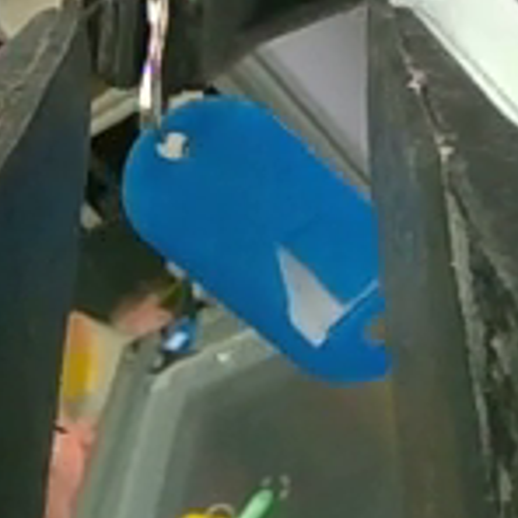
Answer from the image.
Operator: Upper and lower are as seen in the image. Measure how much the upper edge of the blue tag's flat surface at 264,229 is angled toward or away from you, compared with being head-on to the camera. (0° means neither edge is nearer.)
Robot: toward by 3°
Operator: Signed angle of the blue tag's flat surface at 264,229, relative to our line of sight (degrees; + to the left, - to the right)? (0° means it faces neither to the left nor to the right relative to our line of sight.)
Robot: -3
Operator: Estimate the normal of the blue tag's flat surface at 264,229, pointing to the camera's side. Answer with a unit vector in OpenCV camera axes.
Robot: x=0.05, y=0.07, z=-1.00
